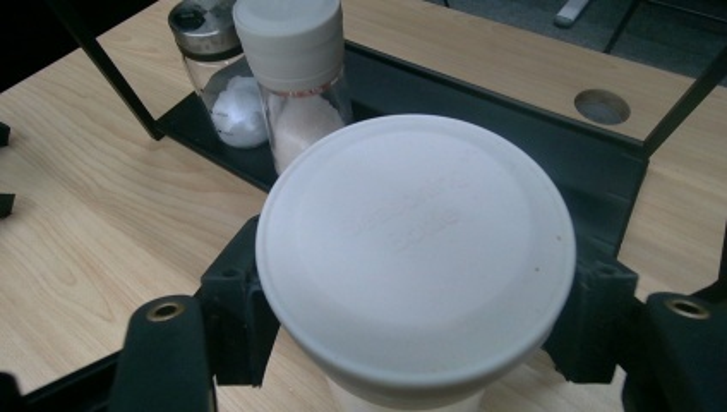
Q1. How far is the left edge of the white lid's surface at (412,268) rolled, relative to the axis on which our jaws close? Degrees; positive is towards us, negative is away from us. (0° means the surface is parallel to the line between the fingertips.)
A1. -4

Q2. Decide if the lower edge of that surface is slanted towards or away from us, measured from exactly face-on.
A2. towards us

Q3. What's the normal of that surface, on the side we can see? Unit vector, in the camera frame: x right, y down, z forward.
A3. x=-0.07, y=-0.55, z=-0.83

